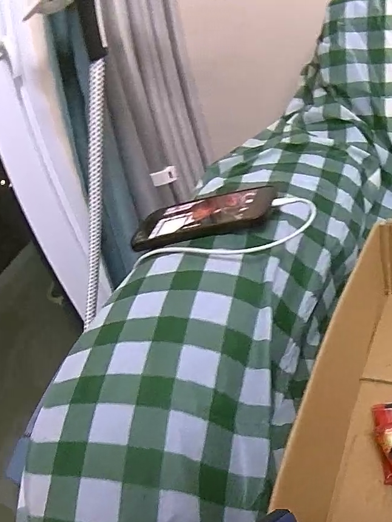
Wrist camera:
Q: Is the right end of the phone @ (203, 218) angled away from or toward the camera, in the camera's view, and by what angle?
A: Toward the camera by 17 degrees
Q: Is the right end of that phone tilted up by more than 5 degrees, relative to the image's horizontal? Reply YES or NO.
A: YES
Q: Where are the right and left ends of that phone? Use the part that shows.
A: (279, 201) and (130, 239)
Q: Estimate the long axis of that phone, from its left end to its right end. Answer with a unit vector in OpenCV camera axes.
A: [0.93, -0.19, -0.32]
